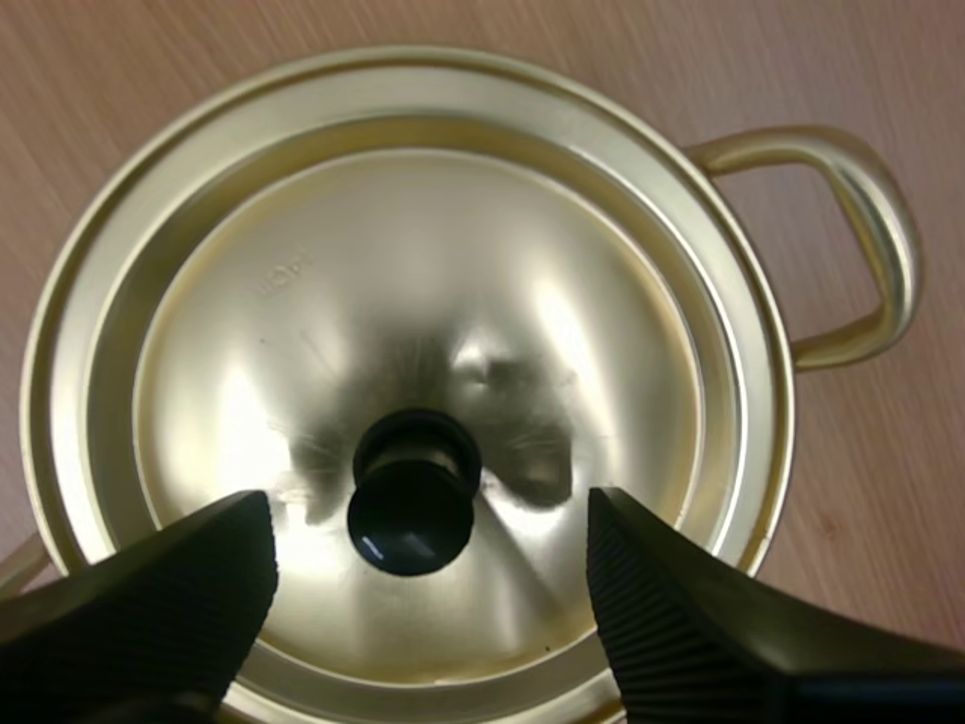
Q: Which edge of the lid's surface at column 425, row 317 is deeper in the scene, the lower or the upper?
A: Lower
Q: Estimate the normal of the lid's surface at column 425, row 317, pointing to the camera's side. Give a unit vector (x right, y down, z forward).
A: [0.03, 0.22, -0.98]
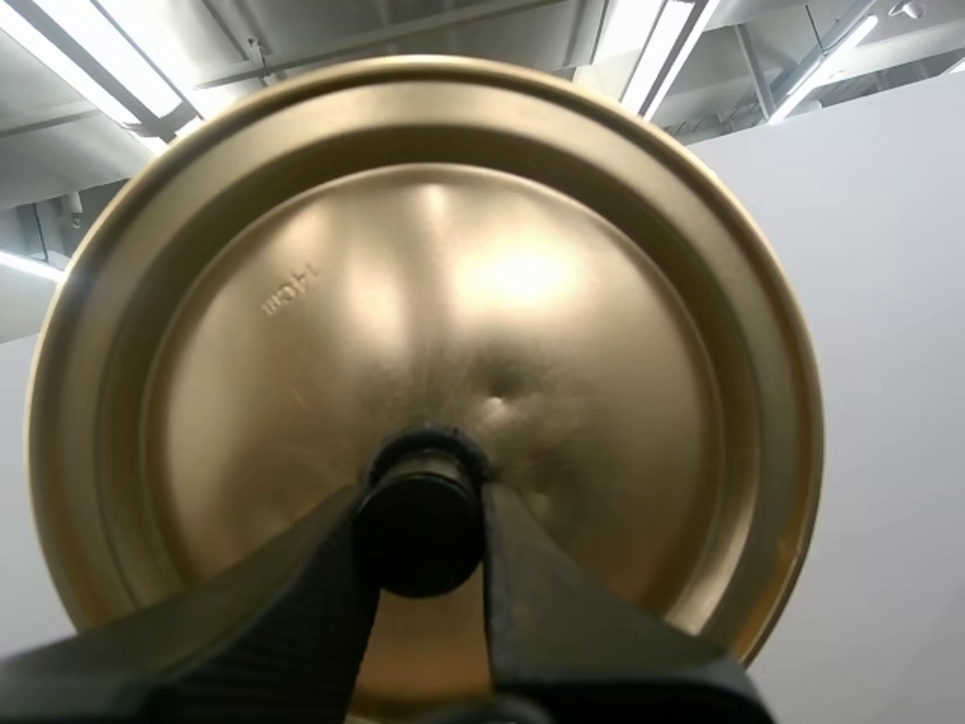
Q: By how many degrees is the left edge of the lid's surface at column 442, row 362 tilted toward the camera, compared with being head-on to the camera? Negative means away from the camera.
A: -5
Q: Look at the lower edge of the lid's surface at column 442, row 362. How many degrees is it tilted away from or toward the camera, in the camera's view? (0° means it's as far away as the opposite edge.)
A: Away by 3°
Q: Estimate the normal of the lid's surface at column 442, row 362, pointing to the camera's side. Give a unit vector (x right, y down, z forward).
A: [-0.01, 0.05, -1.00]
